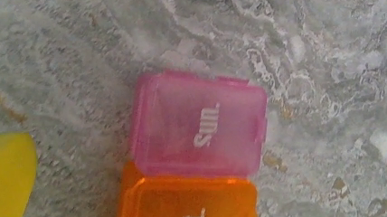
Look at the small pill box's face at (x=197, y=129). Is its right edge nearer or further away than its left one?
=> Further away
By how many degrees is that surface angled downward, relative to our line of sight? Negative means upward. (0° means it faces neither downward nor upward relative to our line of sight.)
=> 12
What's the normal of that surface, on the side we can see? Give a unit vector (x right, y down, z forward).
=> x=0.29, y=0.14, z=-0.94
